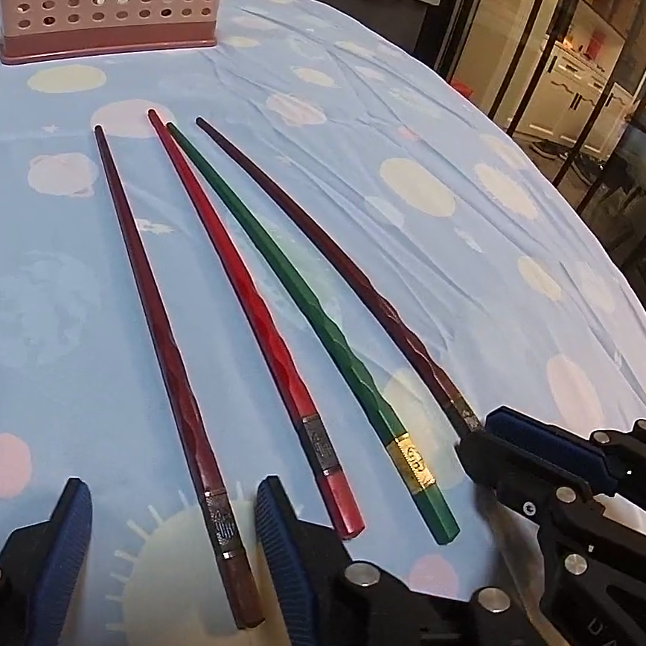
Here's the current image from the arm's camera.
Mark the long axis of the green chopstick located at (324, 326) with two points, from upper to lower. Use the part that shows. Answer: (170, 127) and (451, 541)
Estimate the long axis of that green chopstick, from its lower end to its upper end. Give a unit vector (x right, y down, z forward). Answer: x=-0.53, y=-0.76, z=0.38
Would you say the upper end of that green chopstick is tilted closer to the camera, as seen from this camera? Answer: No
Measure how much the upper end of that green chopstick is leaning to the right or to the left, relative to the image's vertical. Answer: 34° to the left
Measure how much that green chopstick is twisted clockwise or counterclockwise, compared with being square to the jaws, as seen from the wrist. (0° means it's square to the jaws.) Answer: 31° counterclockwise
